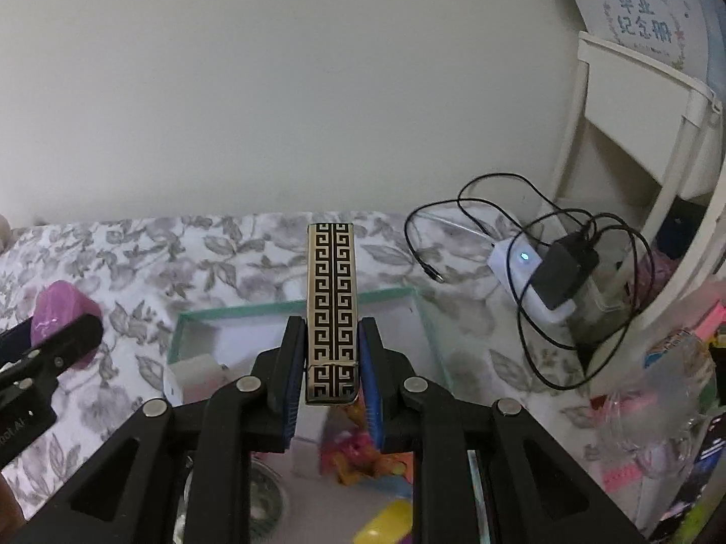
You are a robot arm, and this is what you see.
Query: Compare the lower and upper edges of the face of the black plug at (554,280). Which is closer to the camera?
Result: The upper edge
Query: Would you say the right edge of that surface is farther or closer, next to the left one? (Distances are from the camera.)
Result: Closer
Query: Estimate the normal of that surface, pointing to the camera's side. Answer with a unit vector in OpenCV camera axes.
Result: (-0.91, 0.31, -0.26)
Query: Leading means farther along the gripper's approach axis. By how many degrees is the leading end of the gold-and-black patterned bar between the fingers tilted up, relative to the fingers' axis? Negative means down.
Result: 40
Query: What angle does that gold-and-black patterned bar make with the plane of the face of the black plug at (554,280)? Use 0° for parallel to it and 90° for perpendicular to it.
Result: 20°
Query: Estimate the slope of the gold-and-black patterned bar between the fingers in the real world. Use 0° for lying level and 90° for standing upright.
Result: 11°
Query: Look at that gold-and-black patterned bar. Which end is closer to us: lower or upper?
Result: The lower end
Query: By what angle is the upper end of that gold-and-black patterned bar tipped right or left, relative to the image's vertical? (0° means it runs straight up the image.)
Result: Left by 1°
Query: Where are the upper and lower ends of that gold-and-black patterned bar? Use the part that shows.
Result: (331,223) and (335,404)
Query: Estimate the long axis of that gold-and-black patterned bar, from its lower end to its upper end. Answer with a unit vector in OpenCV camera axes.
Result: (-0.07, -0.86, 0.50)
